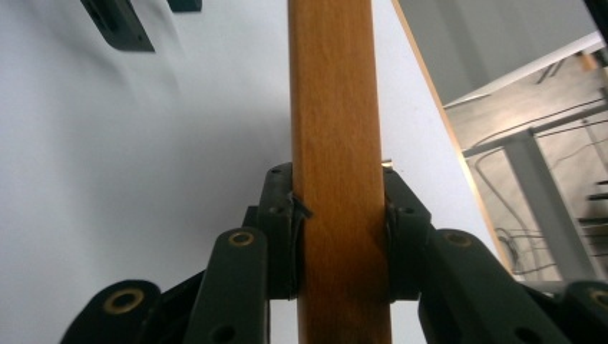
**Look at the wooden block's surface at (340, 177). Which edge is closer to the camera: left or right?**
Left

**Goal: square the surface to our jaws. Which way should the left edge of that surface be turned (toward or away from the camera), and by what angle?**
Turn it 5° away from the camera

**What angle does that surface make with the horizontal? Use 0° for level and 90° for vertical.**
34°

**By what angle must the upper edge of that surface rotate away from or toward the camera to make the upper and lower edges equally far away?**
Turn it 3° toward the camera

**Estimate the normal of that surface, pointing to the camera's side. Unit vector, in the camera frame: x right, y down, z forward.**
x=0.09, y=-0.07, z=-0.99

